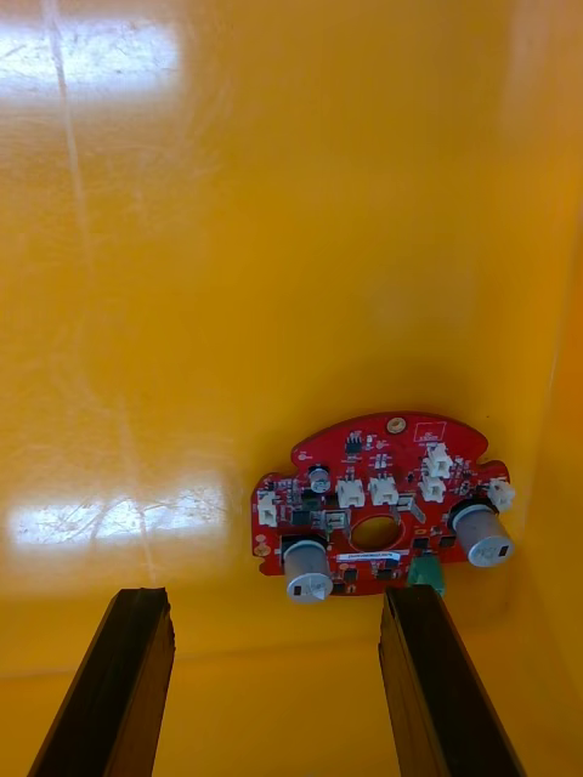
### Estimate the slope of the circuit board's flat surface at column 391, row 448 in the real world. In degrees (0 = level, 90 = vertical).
5 degrees

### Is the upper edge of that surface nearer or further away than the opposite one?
Nearer

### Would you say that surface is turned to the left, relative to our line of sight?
No

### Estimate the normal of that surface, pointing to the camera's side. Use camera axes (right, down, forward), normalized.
(0.12, 0.48, -0.87)

